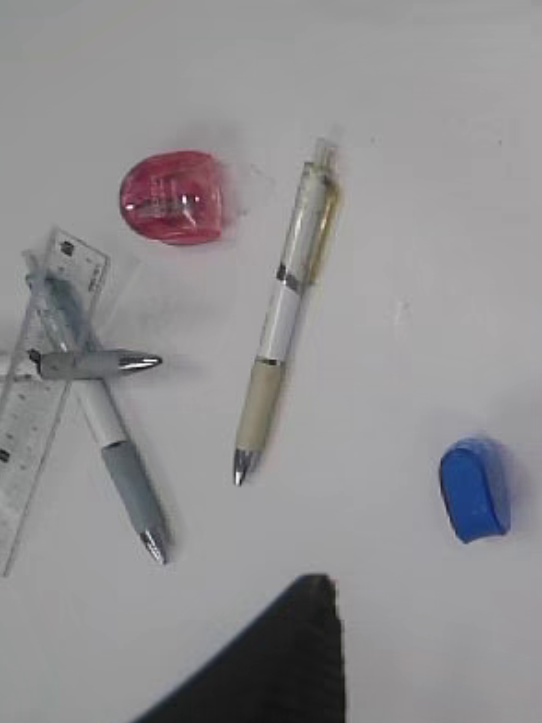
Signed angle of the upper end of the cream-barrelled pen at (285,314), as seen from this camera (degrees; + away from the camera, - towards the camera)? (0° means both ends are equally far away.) -1
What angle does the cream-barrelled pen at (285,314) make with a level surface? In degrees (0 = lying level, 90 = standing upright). 1°
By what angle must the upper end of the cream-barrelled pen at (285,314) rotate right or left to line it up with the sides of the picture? Turn it 16° left
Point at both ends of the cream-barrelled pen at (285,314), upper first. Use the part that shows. (333,143) and (236,484)
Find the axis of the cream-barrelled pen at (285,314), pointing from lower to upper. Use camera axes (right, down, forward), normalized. (0.27, -0.96, -0.07)
